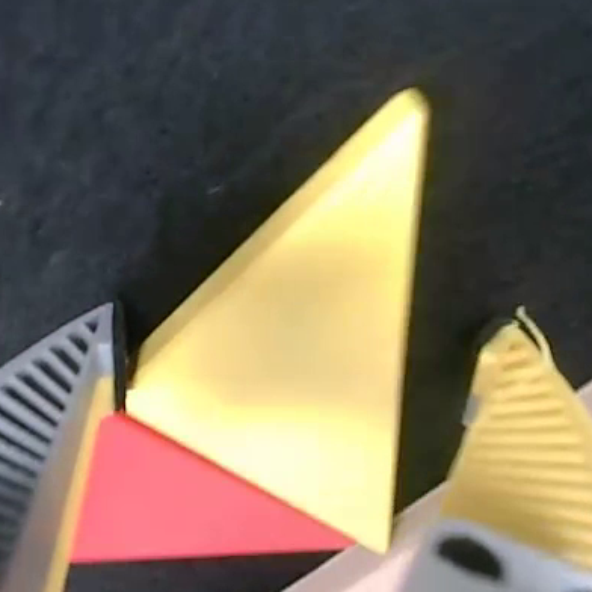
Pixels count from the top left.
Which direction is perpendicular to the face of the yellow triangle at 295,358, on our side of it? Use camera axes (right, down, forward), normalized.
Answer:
x=0.12, y=0.60, z=-0.79
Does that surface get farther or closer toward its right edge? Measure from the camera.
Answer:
farther
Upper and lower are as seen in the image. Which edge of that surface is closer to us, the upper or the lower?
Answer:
upper
